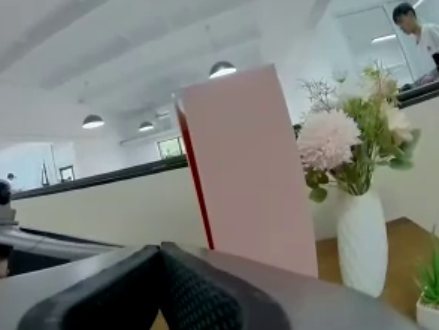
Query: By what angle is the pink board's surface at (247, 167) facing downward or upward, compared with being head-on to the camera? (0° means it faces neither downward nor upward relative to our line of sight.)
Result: 4° downward
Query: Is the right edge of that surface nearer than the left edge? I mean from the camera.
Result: no
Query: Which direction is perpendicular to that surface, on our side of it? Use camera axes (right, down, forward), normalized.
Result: (0.10, 0.05, -0.99)
